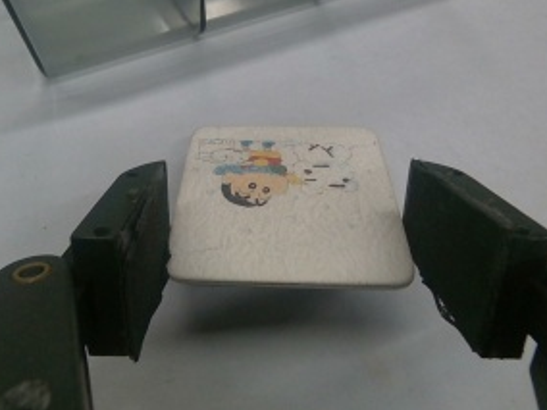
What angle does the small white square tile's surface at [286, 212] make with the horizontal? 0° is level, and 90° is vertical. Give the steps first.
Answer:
Normal (right, down, forward): [0.06, -0.64, -0.76]
Up: [0.08, -0.50, -0.86]
Result: 10 degrees.
